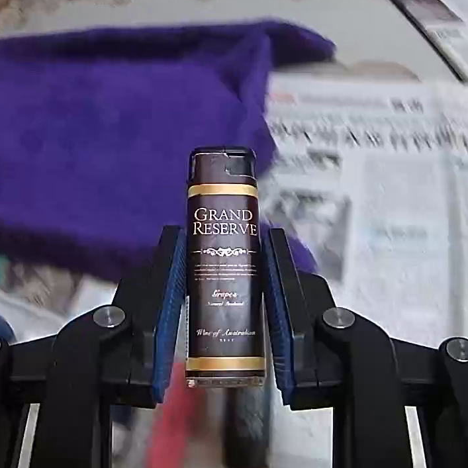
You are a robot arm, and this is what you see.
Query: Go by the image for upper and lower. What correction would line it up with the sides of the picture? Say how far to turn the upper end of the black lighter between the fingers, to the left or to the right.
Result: 0°
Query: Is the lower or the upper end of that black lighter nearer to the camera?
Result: Lower
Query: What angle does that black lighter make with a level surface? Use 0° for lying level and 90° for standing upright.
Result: 10°
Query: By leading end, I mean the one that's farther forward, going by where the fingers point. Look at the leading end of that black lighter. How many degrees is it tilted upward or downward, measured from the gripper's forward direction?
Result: Up by 42°
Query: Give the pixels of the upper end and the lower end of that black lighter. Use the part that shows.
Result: (222, 147) and (223, 386)
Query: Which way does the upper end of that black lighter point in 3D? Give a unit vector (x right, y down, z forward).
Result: (-0.02, -0.94, 0.34)
